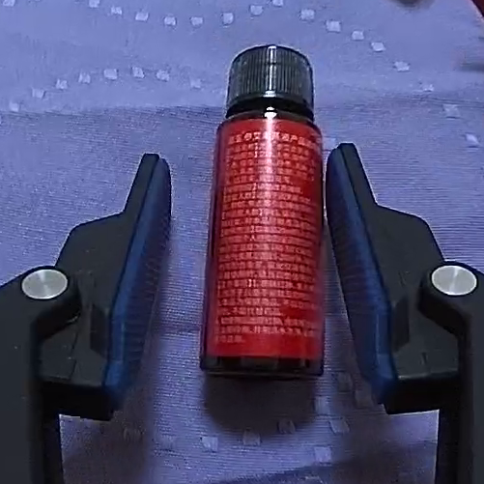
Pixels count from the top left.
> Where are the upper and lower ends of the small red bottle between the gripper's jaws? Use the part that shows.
(x=265, y=45) and (x=262, y=377)
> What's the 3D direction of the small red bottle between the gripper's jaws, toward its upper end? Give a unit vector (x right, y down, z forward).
x=0.03, y=-0.95, z=0.32
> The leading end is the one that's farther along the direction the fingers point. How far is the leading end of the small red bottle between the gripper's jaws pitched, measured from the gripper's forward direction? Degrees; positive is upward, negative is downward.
35
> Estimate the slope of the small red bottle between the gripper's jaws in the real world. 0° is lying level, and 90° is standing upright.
0 deg
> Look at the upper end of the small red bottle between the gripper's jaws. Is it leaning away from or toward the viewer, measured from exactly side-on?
away
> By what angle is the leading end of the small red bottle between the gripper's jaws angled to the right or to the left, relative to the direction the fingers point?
2 deg right
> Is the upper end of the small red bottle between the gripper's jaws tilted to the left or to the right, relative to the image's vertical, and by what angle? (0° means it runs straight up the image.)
1 deg right
